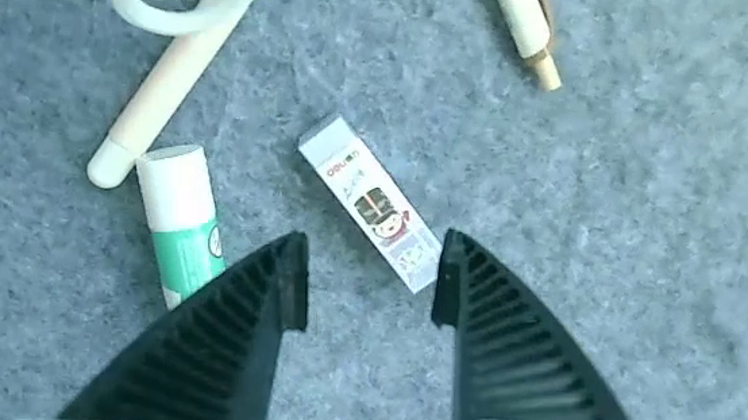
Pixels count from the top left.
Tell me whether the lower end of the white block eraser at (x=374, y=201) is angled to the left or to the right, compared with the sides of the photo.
To the right.
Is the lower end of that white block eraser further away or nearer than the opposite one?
Further away.
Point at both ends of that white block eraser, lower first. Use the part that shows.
(x=435, y=280) and (x=315, y=126)
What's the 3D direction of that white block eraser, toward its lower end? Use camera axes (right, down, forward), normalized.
(0.59, 0.75, 0.32)
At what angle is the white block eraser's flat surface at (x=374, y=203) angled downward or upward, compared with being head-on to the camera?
Downward by 17°.
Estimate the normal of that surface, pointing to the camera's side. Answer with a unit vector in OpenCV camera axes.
(0.13, 0.30, -0.95)
